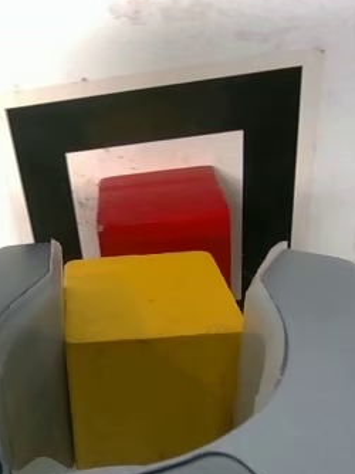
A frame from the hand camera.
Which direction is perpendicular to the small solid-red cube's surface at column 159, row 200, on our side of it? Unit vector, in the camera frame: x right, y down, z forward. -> (-0.06, -0.89, -0.45)
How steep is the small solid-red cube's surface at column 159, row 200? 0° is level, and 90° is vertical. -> 89 degrees
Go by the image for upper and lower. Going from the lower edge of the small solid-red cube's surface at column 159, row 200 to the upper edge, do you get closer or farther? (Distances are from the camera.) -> Farther
